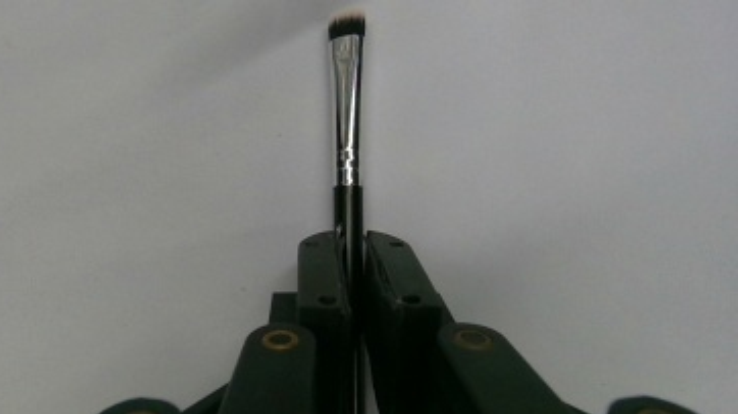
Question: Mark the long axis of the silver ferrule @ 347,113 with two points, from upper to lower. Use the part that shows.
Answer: 346,36 and 347,184

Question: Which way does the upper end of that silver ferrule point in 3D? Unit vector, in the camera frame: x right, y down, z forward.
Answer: [-0.02, -0.98, 0.21]

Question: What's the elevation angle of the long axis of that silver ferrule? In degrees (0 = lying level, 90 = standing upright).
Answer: 1 deg

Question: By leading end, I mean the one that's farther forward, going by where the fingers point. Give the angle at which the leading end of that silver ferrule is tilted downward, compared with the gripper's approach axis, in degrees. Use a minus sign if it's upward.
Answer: -65

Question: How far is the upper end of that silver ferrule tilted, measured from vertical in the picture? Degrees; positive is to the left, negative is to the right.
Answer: 0

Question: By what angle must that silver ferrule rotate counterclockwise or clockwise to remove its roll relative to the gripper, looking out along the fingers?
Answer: turn it CCW by 1 deg

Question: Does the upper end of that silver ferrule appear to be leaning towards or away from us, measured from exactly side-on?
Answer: away

